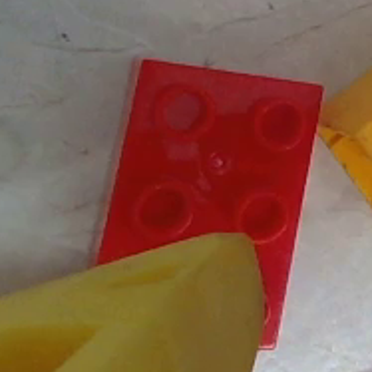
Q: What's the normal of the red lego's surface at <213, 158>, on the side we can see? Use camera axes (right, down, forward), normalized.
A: [0.12, 0.13, -0.98]
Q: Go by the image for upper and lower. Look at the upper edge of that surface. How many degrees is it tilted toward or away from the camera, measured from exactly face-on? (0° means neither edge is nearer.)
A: 6 deg toward.
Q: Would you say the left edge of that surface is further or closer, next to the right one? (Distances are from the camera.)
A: Closer.
